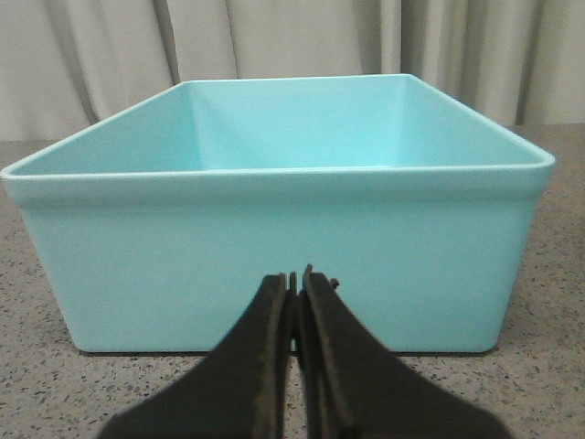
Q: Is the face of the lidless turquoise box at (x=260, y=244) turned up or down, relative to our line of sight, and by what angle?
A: Down by 33 degrees.
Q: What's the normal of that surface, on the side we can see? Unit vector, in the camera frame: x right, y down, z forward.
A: x=-0.04, y=0.50, z=-0.87
